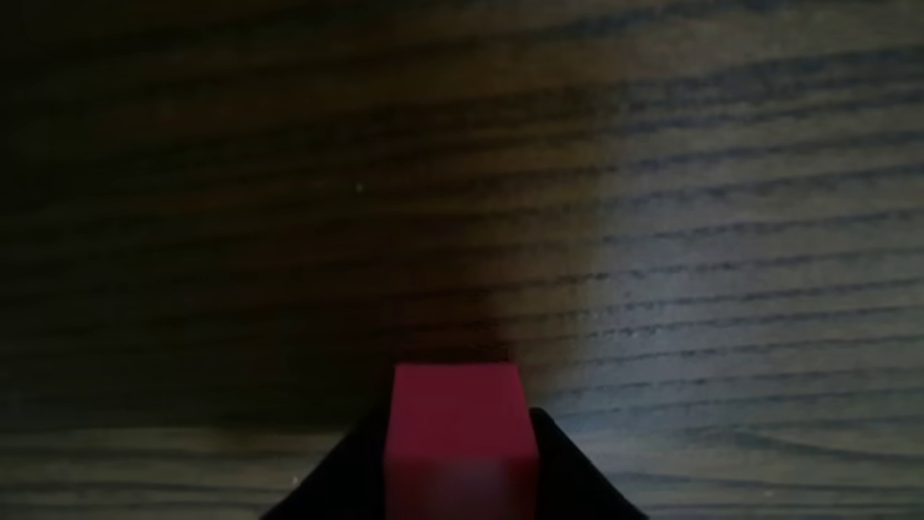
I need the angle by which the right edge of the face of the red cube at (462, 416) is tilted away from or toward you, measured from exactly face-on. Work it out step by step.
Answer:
Normal (right, down, forward): [0.04, -0.93, -0.36]
Result: away by 3°
